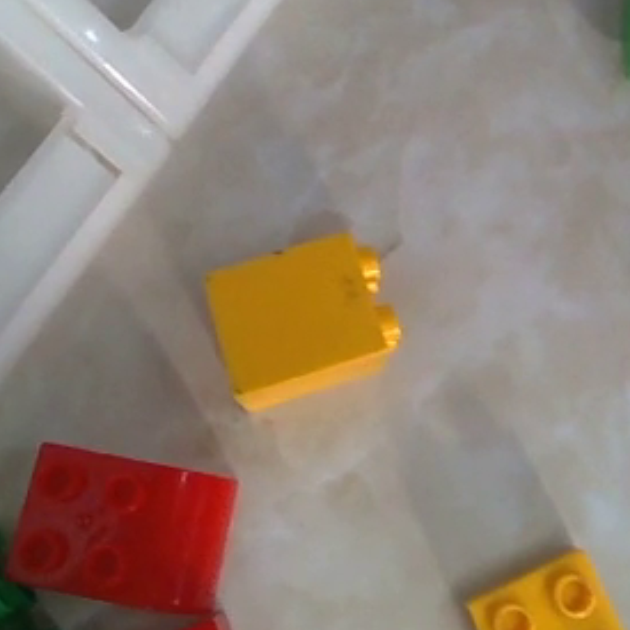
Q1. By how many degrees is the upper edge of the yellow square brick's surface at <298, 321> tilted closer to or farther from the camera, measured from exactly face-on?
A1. 11° farther

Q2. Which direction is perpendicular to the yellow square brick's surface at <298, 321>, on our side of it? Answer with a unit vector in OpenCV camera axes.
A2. x=-0.03, y=-0.20, z=-0.98

